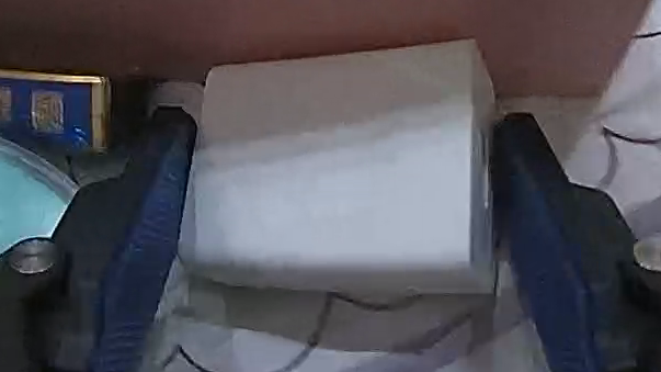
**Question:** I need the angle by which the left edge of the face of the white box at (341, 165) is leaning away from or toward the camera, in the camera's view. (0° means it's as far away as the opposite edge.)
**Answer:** away by 14°

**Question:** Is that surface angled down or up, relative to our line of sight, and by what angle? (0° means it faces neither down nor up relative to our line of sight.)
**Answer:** up by 18°

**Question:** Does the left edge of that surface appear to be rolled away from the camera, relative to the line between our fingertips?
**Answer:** yes

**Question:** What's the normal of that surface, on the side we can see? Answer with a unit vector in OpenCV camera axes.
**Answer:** x=-0.25, y=-0.27, z=-0.93

